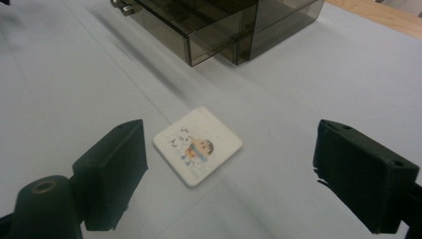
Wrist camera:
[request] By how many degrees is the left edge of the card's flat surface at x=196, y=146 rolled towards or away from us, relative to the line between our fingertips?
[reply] 1° away
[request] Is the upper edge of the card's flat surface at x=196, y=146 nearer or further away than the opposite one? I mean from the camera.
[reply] further away
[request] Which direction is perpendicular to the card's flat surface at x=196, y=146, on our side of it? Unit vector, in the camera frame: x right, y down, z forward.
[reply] (-0.01, -0.57, -0.82)
